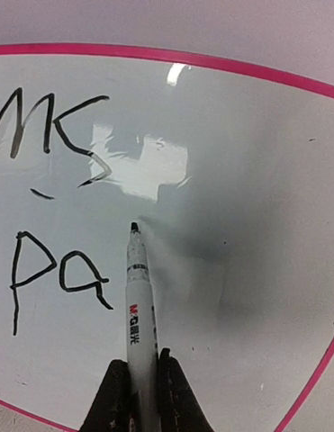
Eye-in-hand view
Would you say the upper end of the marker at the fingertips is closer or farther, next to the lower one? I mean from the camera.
Farther.

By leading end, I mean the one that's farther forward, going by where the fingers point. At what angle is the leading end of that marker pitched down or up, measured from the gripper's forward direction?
Up by 13°.

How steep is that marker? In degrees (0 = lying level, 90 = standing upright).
14°.

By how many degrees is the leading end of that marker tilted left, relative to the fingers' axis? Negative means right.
2

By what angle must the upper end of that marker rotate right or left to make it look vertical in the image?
Turn it right by 3°.

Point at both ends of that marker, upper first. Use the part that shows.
(136,222) and (146,431)

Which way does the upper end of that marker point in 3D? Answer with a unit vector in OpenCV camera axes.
[-0.10, -0.64, 0.76]

